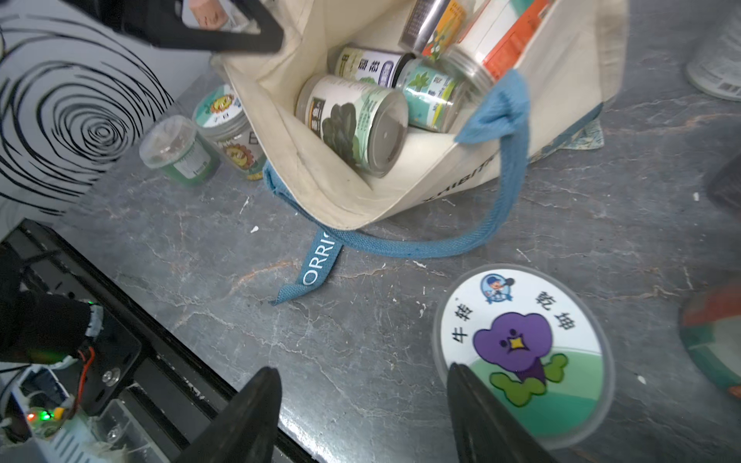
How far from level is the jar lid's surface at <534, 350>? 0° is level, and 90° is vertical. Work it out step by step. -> Normal (right, down, forward): x=-0.23, y=-0.49, z=-0.84
Up: x=-0.20, y=-0.48, z=-0.86
Result: 2°.
